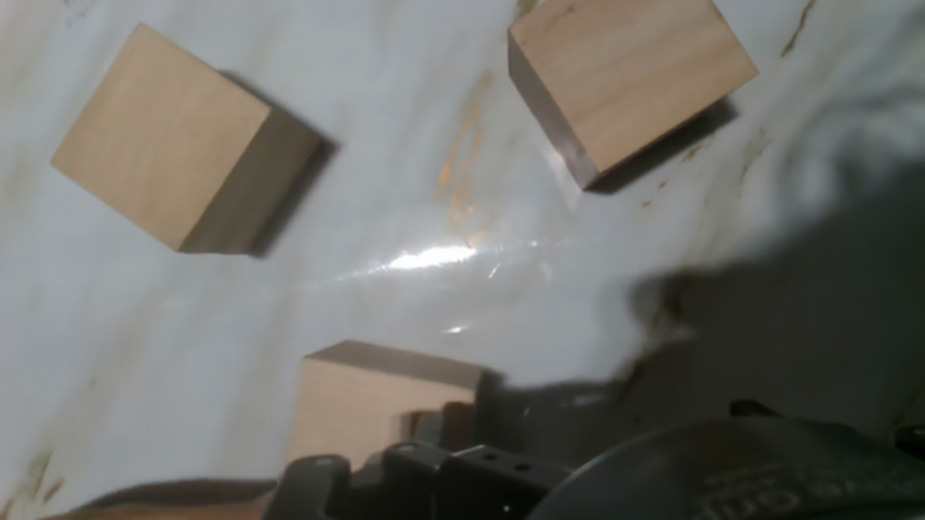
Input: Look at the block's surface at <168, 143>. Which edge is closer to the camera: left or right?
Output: The right edge
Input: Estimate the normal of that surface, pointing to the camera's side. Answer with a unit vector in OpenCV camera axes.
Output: x=-0.10, y=-0.01, z=-0.99
